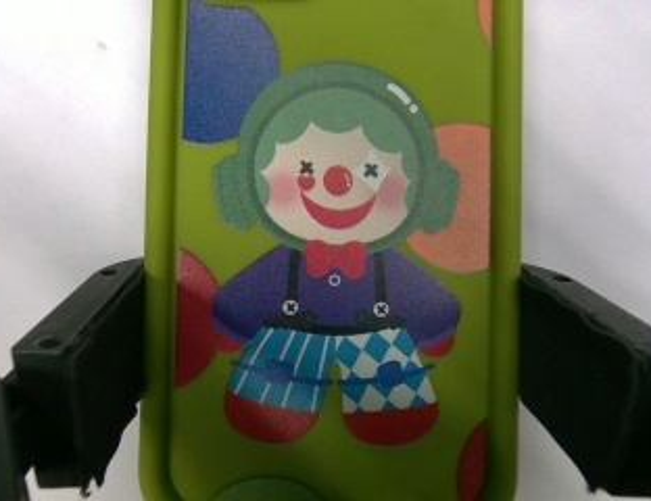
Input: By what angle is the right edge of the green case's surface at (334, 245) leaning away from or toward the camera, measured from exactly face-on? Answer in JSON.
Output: {"direction": "away", "degrees": 6}
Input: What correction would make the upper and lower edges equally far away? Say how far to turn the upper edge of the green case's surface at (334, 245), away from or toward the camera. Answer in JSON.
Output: {"turn": "toward", "degrees": 4}
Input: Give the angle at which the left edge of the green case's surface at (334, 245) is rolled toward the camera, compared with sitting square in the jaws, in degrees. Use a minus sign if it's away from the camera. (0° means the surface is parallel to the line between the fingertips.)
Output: -1
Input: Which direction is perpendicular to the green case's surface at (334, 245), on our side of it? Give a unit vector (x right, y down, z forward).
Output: [0.09, -0.06, -0.99]
